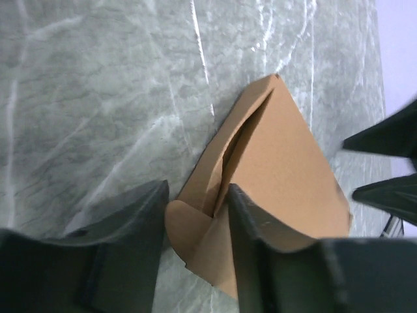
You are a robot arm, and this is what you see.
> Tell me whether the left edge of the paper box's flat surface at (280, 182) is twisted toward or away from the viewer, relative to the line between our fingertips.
Toward the viewer
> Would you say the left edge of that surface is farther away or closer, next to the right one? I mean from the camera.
Closer
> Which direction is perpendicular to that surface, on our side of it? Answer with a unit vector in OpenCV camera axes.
x=0.69, y=-0.05, z=-0.72
